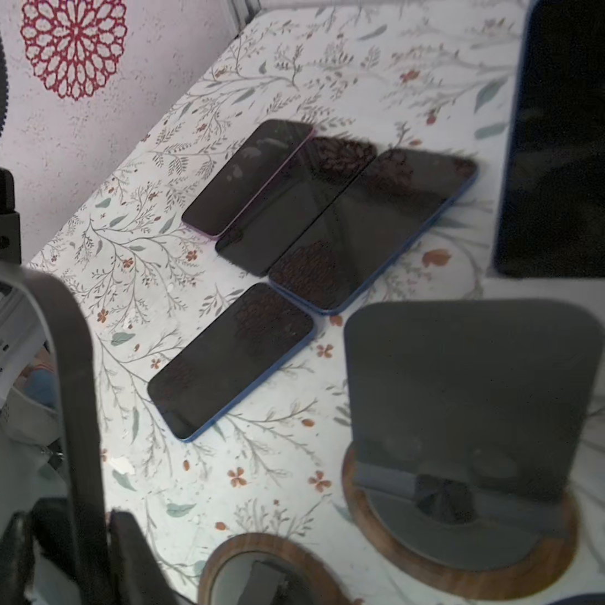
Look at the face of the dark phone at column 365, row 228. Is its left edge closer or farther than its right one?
Farther
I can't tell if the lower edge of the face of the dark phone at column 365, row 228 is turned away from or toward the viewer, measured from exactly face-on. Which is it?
Toward
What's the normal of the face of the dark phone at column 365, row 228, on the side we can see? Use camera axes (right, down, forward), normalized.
x=-0.23, y=-0.51, z=-0.83
